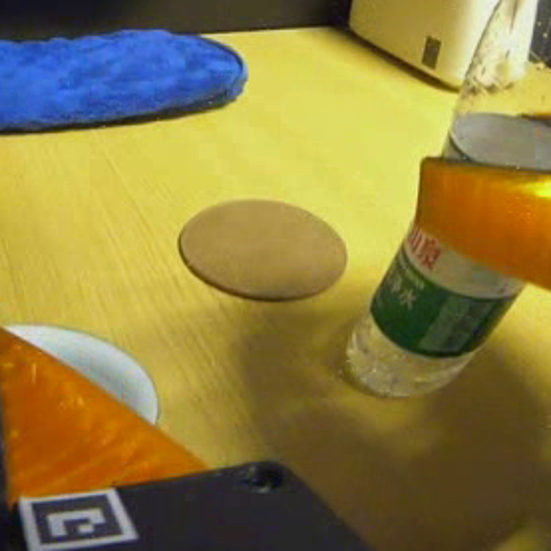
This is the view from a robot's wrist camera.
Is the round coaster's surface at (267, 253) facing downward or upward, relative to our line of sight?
upward

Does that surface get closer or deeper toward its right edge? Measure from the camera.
deeper

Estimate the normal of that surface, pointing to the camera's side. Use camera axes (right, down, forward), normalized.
(0.21, -0.76, -0.61)

